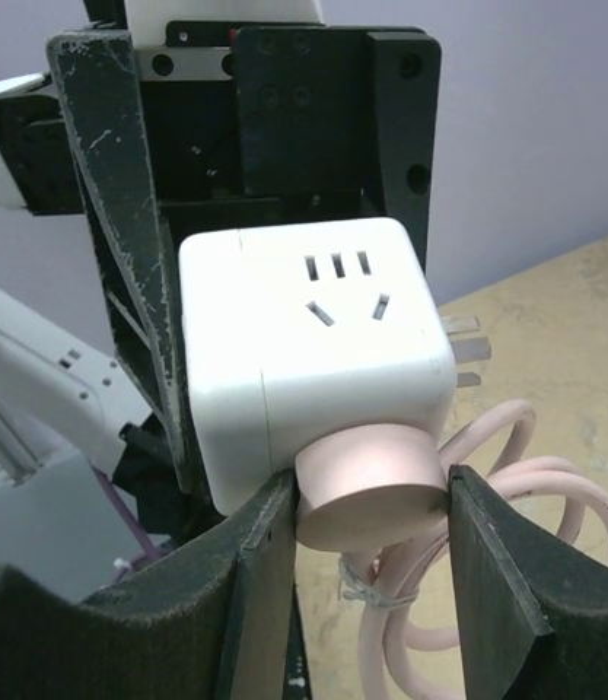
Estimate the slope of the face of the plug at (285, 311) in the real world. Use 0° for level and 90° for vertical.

31 degrees

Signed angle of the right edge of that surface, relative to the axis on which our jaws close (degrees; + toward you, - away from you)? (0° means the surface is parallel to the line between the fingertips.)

-5

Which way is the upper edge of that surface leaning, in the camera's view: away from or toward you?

away

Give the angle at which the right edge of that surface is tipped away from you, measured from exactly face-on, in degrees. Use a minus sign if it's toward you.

-2

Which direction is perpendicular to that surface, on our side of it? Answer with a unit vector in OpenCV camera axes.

x=0.00, y=-0.60, z=-0.80

